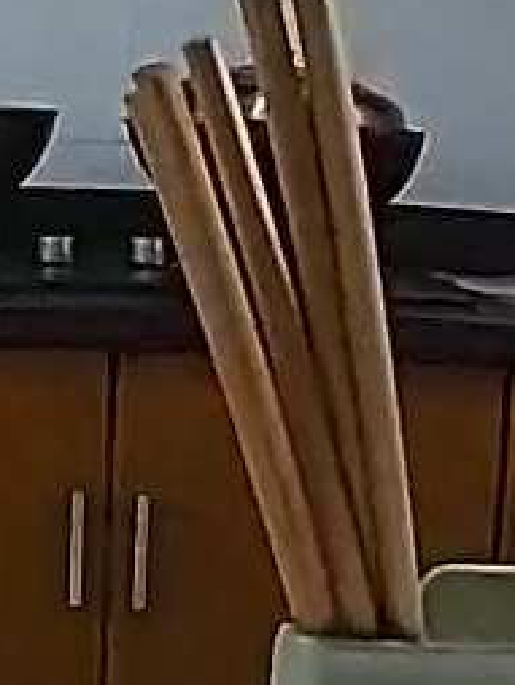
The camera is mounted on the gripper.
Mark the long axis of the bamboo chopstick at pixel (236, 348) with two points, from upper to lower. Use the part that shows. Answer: (145, 66) and (319, 633)
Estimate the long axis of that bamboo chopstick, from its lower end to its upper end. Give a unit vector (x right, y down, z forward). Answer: [-0.25, -0.86, -0.44]
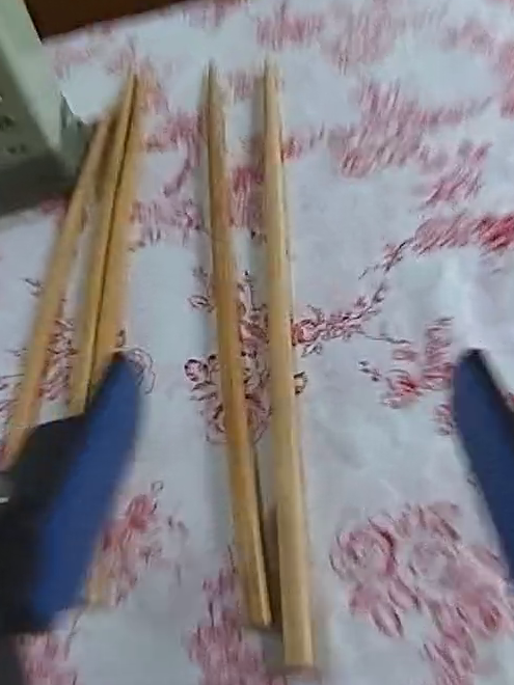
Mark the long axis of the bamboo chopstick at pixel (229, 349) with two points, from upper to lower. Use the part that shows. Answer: (211, 65) and (259, 628)
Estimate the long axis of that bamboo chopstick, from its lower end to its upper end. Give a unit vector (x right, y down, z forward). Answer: [-0.09, -0.82, 0.57]
